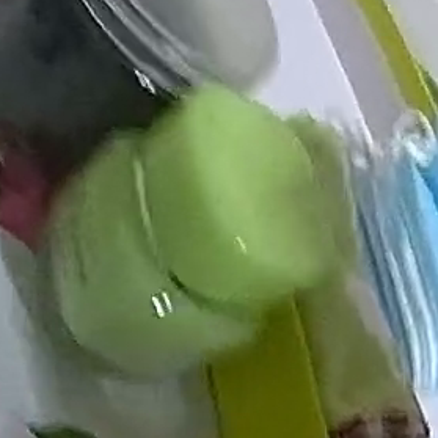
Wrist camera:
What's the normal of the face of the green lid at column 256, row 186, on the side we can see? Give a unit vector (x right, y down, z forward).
[0.71, -0.43, -0.56]

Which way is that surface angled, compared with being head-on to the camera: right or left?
Right

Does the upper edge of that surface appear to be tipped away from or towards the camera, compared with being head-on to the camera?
Away from the camera

